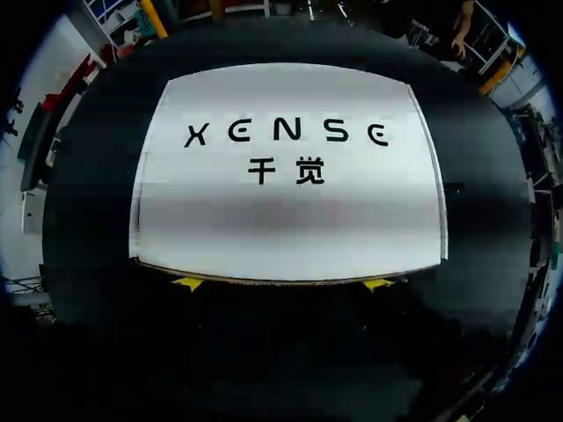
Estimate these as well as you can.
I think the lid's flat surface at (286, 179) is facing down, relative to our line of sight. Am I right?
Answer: No
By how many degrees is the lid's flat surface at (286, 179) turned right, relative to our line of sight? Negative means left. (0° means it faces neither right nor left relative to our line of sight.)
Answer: 0
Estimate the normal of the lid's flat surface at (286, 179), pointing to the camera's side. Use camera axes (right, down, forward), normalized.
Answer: [-0.02, -0.11, -0.99]
